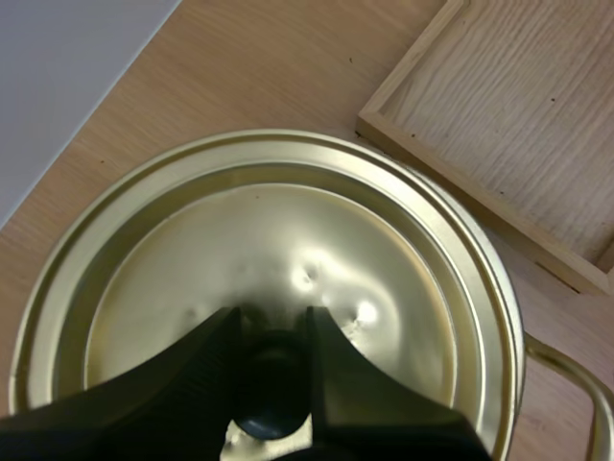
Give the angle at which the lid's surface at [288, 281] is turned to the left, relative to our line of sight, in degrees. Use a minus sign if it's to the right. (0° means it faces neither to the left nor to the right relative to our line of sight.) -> 3
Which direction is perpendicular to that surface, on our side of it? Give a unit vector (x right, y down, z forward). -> (0.00, -0.06, -1.00)
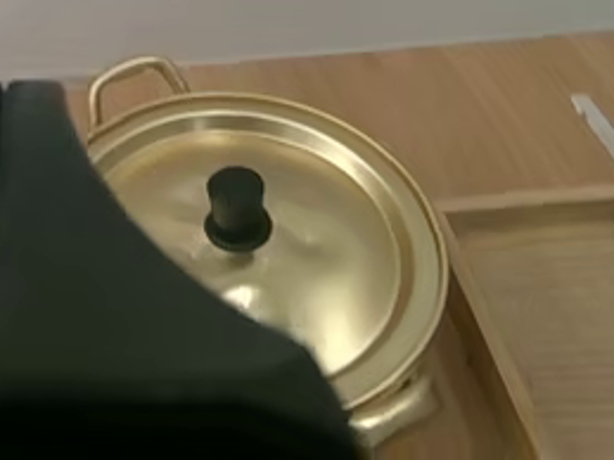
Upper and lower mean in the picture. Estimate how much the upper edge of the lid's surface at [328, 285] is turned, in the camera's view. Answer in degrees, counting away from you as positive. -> 41
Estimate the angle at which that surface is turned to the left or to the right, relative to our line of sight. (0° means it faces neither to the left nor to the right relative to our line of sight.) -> 12 degrees right
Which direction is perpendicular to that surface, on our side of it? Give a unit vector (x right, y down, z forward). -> (0.14, -0.68, -0.72)
